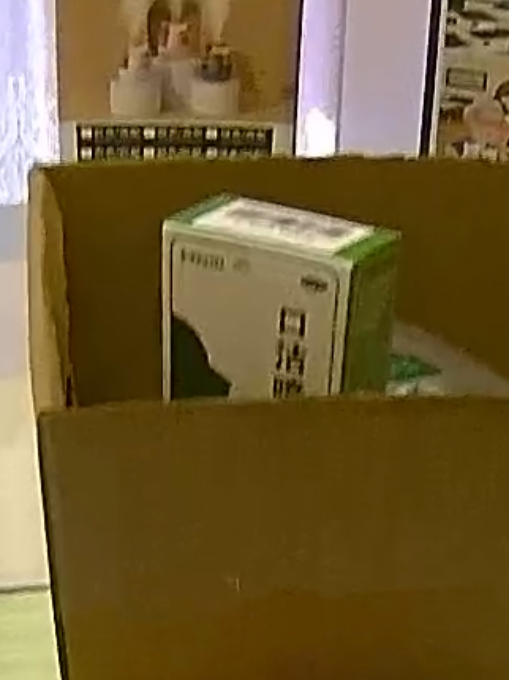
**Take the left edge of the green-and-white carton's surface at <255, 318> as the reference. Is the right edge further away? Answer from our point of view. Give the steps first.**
Normal (right, down, forward): x=-0.52, y=0.29, z=-0.80
Result: no

